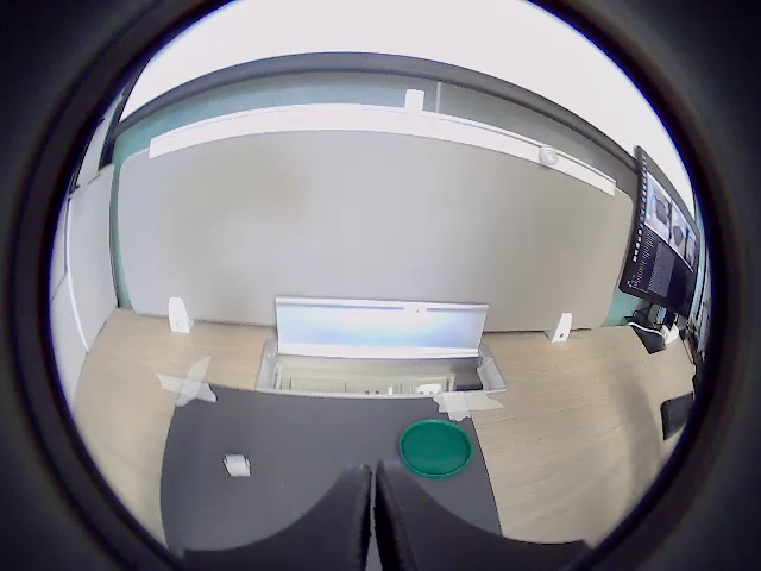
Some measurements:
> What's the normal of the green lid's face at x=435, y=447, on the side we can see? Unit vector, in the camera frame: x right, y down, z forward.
[0.07, -0.86, -0.50]
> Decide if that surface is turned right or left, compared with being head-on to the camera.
right
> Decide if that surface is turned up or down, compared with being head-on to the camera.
up
